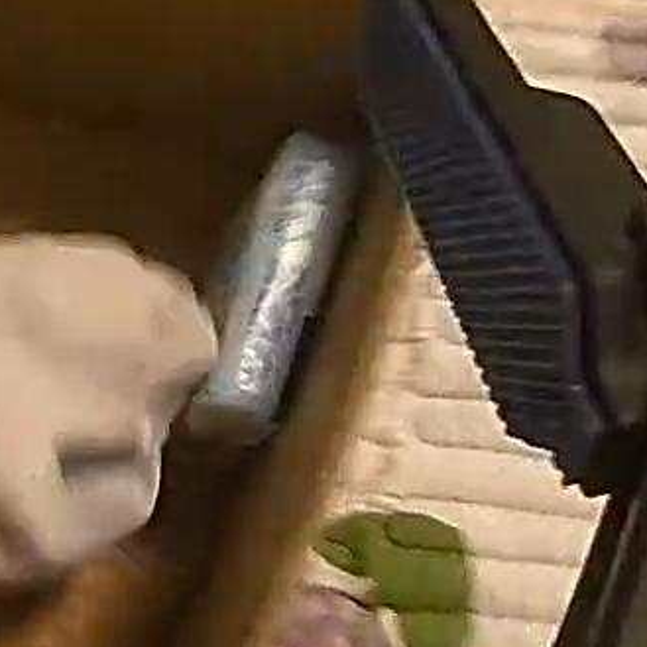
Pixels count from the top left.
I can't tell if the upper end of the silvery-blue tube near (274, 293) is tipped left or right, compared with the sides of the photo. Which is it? right
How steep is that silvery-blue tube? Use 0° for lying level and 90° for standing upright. 5 degrees
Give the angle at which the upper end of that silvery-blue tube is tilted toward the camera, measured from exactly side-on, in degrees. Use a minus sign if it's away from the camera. -24
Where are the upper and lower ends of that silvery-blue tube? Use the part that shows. (319, 134) and (223, 450)
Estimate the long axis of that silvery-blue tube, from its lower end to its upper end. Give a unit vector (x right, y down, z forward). (0.21, -0.90, 0.39)
